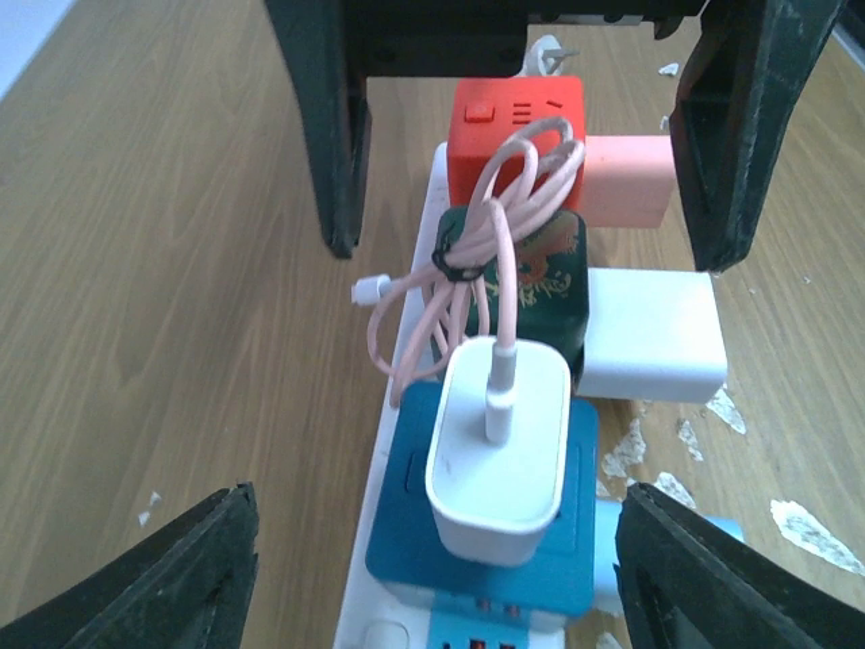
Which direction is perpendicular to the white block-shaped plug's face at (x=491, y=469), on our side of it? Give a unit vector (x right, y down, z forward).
[-0.08, -0.54, -0.83]
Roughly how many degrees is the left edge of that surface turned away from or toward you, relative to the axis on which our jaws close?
4° away from me
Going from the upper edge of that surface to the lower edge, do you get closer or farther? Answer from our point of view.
closer
